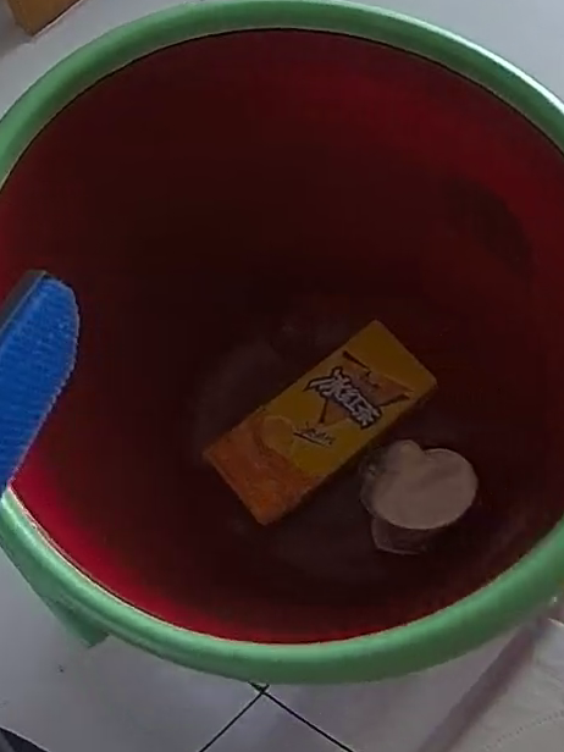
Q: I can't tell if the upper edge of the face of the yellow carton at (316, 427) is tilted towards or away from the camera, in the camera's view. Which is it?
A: Away
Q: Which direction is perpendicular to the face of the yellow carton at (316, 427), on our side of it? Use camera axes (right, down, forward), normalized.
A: (-0.12, -0.28, -0.95)
